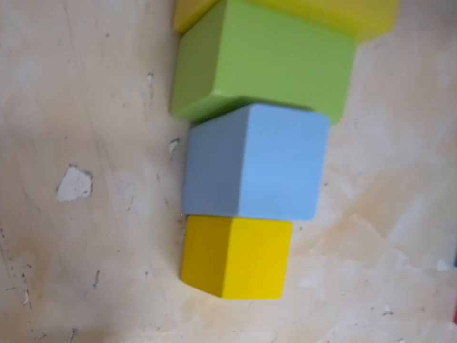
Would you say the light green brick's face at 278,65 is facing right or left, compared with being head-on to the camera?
Right
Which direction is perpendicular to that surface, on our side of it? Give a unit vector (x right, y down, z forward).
x=0.64, y=-0.02, z=-0.77
